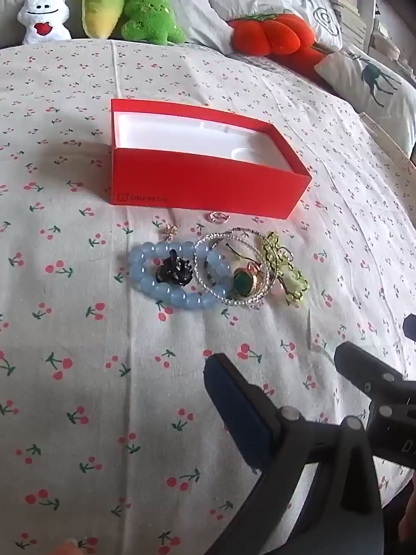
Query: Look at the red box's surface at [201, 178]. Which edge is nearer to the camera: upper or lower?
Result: The upper edge.
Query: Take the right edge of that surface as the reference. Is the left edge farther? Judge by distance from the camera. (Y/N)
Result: N
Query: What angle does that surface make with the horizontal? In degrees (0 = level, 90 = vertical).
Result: 89 degrees.
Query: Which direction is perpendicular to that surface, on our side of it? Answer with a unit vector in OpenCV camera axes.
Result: x=0.17, y=0.86, z=-0.48
